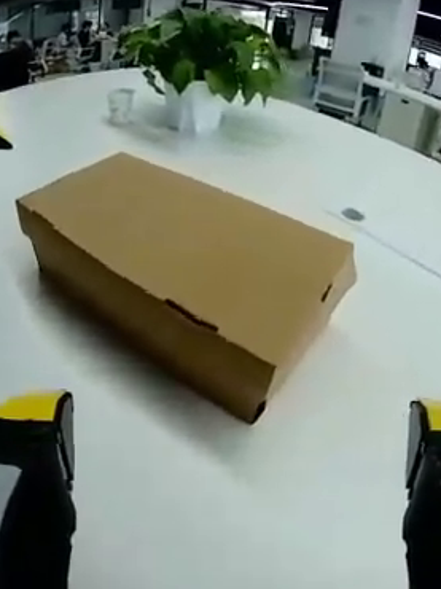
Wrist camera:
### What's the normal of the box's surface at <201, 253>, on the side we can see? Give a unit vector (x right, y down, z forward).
x=0.07, y=-0.70, z=-0.71

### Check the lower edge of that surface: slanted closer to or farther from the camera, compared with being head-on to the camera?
Closer to the camera

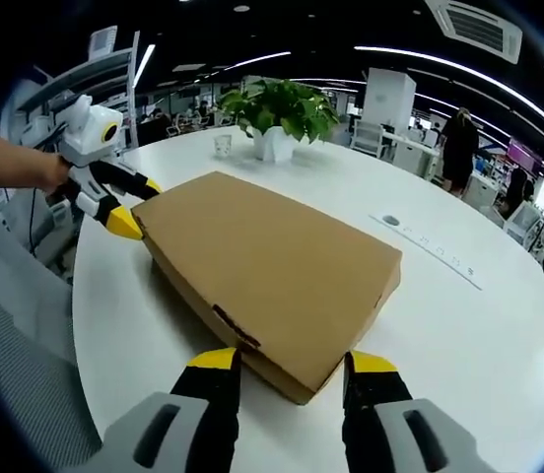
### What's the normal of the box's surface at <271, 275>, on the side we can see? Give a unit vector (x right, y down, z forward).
x=0.00, y=-0.80, z=-0.60

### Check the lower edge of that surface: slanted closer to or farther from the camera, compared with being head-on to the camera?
Closer to the camera

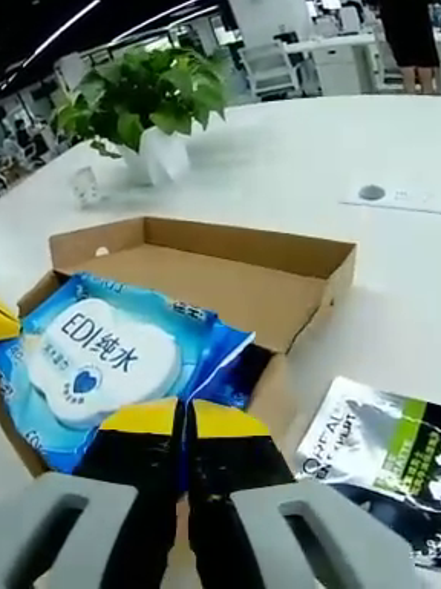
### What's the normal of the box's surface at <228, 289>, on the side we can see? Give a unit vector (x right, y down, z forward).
x=0.00, y=-0.93, z=-0.37

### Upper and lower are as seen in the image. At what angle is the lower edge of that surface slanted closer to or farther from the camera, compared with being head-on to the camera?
69 degrees closer to the camera

